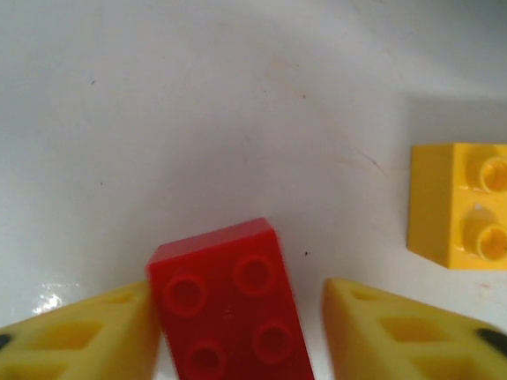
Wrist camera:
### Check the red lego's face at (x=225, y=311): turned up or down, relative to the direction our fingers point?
Up

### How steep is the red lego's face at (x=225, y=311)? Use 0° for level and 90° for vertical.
4°

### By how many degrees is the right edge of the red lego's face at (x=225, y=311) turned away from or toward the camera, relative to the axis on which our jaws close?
Away by 1°

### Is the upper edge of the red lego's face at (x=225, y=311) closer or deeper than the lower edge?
Closer

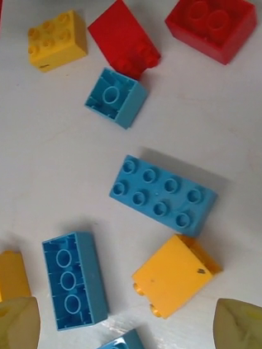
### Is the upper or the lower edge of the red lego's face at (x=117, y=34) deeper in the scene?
Upper

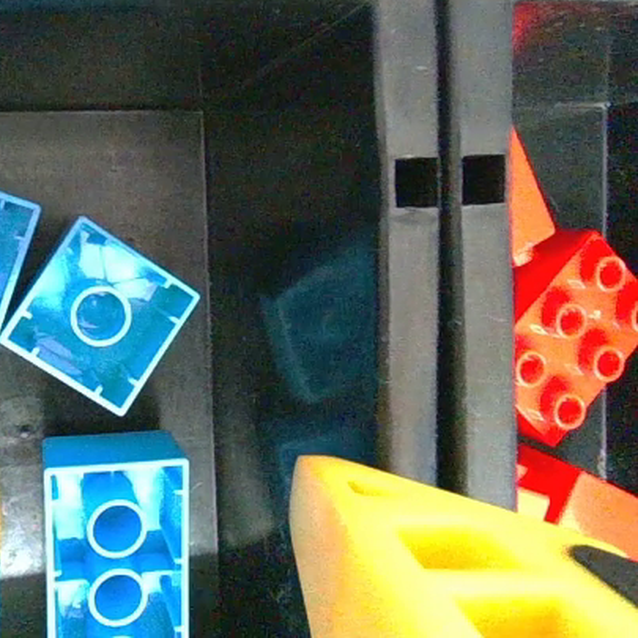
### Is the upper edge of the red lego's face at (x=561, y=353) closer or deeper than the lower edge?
Closer

